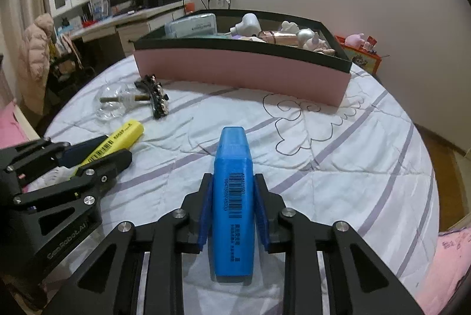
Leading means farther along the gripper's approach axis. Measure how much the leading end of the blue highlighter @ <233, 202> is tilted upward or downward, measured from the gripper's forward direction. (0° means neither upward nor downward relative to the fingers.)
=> 42° upward
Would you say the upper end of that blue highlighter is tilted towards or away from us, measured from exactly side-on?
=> away from us
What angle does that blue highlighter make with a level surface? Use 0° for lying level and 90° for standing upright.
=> 8°
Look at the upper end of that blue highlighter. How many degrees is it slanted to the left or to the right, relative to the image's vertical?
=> 1° to the right
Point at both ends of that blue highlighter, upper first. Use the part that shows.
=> <234, 126> and <231, 276>
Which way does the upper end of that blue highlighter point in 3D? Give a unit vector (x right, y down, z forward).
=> [0.01, -0.90, 0.44]
